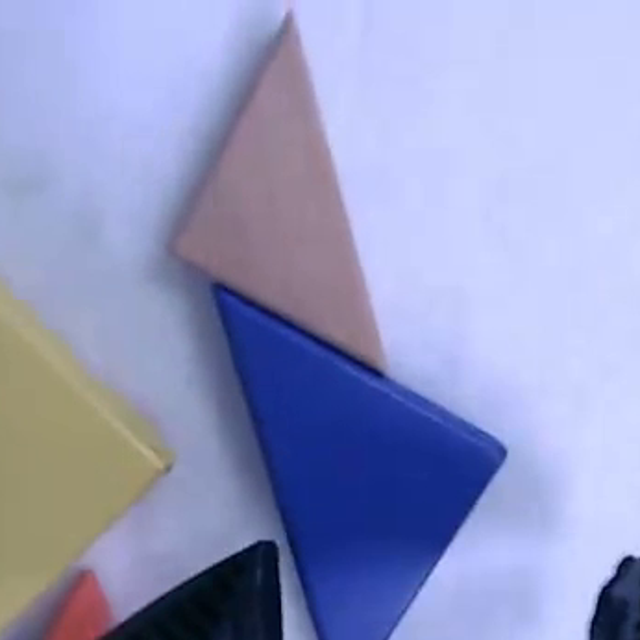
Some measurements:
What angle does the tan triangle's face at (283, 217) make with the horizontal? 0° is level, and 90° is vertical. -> 2 deg
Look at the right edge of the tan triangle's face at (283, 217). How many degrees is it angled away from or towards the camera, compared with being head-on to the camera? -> 2 deg away from the camera
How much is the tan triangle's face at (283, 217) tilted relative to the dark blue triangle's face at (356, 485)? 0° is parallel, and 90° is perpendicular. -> 3 deg
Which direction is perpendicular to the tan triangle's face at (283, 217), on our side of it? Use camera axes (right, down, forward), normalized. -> x=0.07, y=0.14, z=-0.99
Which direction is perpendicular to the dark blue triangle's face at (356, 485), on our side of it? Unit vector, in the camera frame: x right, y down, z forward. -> x=0.04, y=0.10, z=-0.99
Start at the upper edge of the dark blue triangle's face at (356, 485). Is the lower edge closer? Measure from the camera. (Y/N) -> N
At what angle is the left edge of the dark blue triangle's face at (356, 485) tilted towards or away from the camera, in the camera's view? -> 5 deg towards the camera
